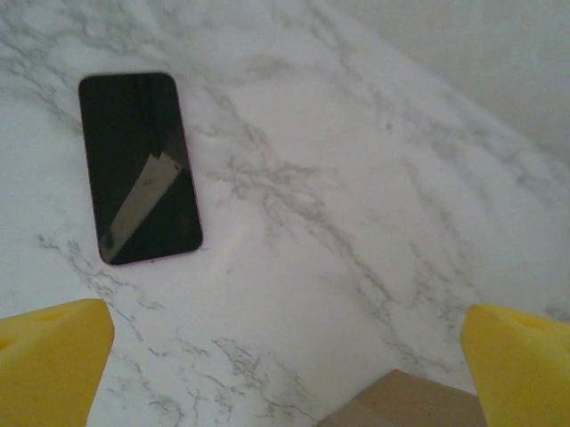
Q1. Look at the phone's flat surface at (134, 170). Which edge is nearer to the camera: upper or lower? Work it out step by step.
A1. Normal (right, down, forward): [0.26, -0.22, -0.94]
Result: the lower edge

